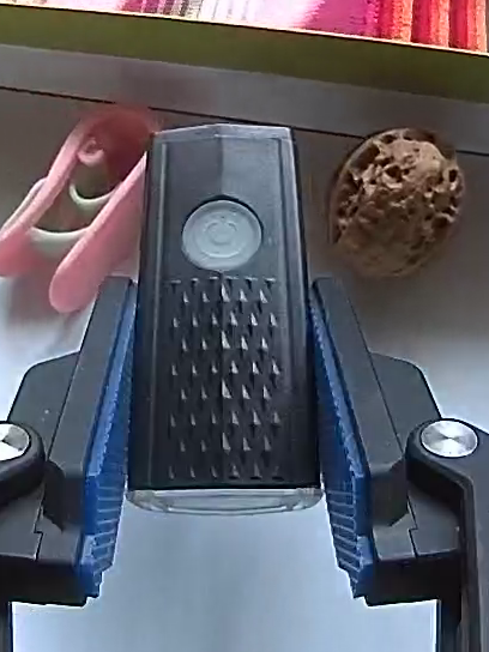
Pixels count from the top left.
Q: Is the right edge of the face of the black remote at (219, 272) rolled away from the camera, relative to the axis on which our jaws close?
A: no
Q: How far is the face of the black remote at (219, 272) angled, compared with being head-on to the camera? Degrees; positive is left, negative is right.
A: 9
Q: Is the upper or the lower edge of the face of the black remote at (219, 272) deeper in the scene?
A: upper
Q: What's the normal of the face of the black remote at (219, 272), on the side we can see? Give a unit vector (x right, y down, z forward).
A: x=-0.11, y=-0.38, z=-0.92
